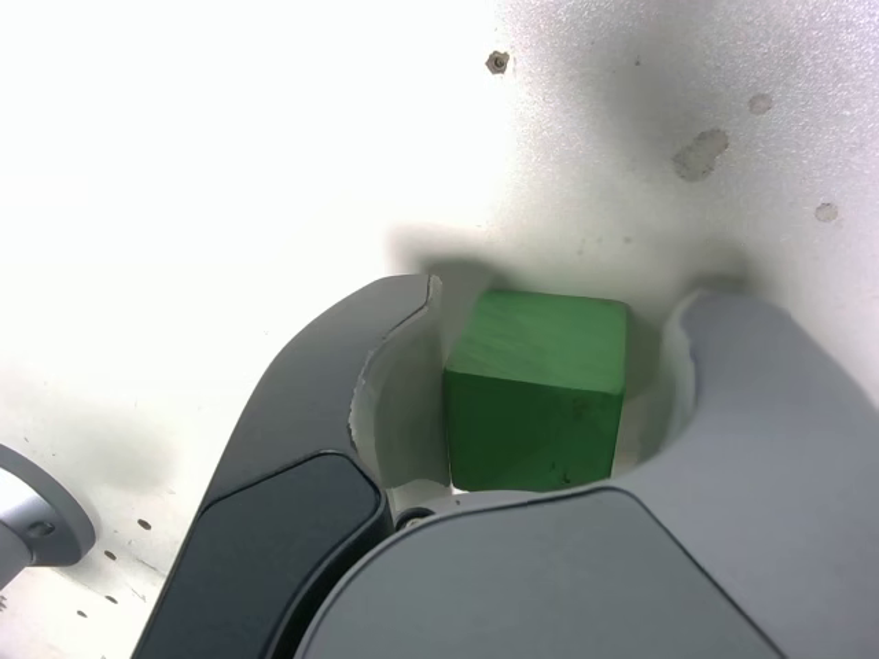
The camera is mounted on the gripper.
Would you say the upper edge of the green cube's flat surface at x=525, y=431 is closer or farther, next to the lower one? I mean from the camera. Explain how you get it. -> Normal (right, down, forward): x=-0.25, y=0.42, z=-0.87
Result: Closer
